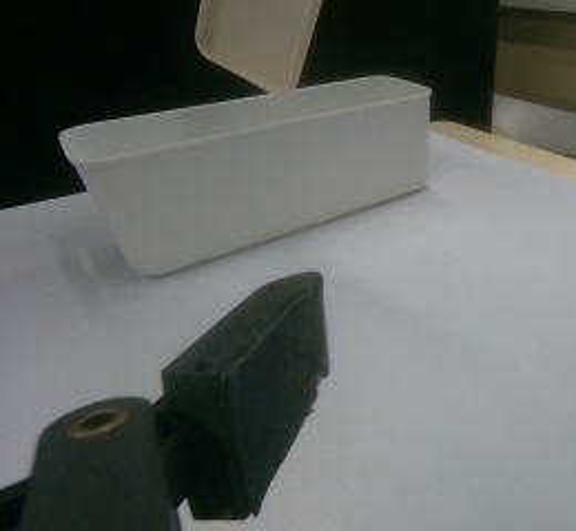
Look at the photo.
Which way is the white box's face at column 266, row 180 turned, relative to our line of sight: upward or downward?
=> downward
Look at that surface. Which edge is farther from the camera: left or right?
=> the right edge
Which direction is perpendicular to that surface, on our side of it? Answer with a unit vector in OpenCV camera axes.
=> (0.36, 0.42, -0.84)
